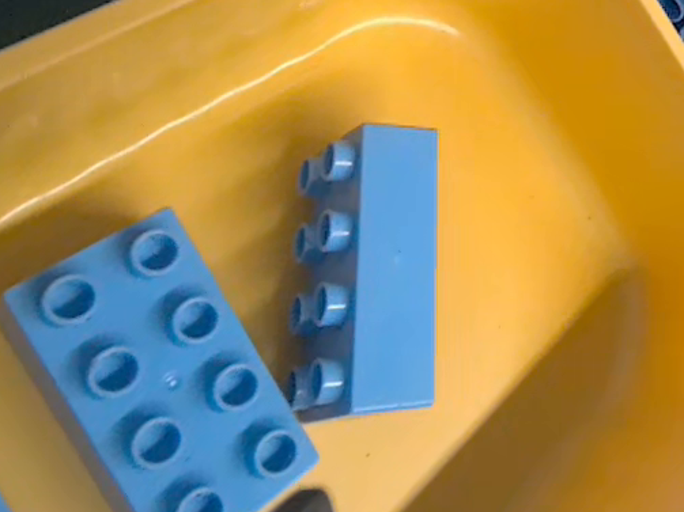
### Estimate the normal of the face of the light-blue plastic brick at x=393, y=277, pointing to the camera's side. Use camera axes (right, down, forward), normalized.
[0.37, -0.12, -0.92]

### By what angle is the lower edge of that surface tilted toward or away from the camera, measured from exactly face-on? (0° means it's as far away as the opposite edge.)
7° toward the camera

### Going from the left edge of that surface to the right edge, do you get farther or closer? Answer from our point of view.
farther

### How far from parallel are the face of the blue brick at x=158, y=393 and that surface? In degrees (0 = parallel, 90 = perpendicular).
5°

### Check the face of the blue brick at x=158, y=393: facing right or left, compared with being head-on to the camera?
right

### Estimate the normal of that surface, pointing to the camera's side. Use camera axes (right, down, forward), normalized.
[0.29, -0.13, -0.95]

